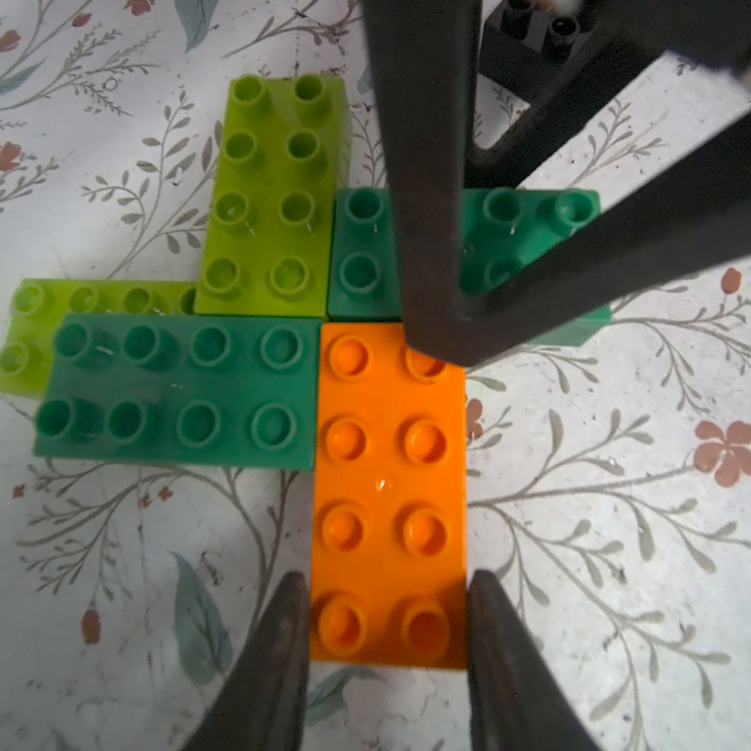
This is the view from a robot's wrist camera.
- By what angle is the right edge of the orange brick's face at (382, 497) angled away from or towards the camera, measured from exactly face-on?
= Towards by 5 deg.
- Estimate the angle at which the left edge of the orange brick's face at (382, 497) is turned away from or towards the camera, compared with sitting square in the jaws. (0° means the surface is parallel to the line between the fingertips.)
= Away by 3 deg.
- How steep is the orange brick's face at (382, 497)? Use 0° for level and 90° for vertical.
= 3 deg.
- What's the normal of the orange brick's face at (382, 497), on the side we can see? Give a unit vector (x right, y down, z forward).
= (-0.10, -0.15, -0.98)
